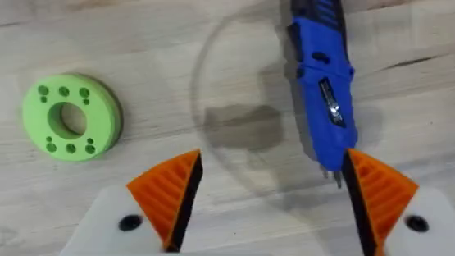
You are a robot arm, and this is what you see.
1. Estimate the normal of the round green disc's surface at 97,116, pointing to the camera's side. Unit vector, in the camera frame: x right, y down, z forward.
[-0.09, 0.21, -0.97]
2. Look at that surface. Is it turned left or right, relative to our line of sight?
Left
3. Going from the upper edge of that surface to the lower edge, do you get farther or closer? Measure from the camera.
Farther
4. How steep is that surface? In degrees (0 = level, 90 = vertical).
1°
